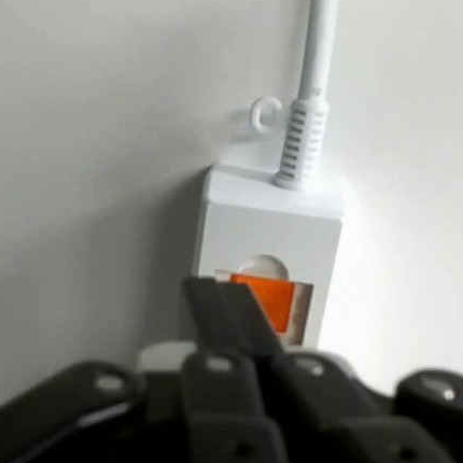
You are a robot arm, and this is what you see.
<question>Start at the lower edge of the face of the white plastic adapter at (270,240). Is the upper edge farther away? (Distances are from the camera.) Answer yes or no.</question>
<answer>no</answer>
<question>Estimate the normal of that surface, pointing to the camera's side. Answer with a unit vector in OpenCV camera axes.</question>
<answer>(-0.02, 0.42, -0.91)</answer>
